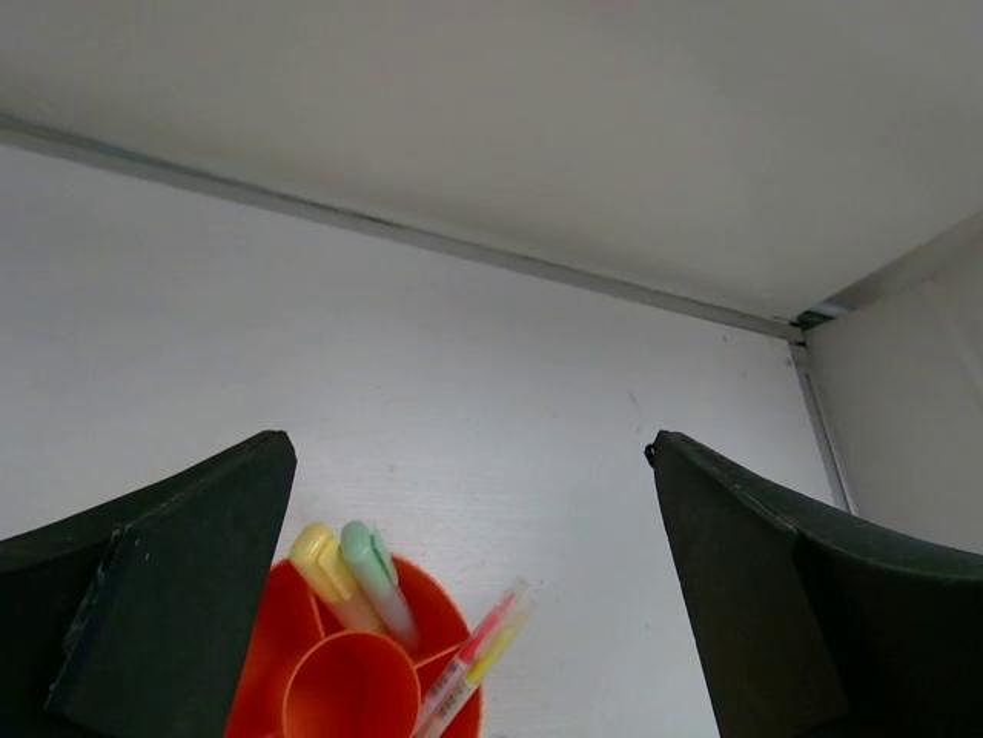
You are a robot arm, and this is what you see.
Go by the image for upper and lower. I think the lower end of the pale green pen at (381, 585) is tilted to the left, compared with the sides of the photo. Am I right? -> No.
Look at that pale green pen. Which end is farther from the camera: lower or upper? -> Lower.
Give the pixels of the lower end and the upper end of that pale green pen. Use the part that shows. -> (413, 650) and (351, 522)
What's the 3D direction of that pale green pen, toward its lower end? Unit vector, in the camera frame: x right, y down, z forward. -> x=0.19, y=0.82, z=0.54
